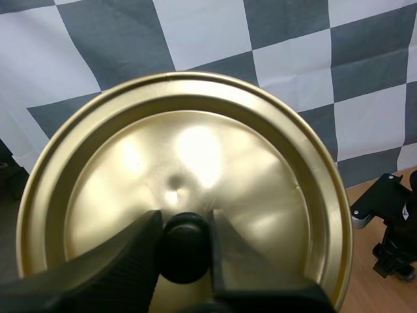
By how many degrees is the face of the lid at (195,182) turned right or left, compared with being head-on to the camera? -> 5 degrees left
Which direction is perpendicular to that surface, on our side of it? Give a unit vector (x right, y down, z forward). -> (-0.03, -0.11, -0.99)
